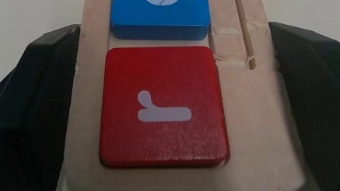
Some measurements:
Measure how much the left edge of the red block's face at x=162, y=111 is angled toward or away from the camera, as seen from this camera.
1° toward the camera
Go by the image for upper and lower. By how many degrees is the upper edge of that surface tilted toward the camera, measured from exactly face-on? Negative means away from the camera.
-17
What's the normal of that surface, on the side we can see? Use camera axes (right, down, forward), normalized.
[0.03, -0.34, -0.94]
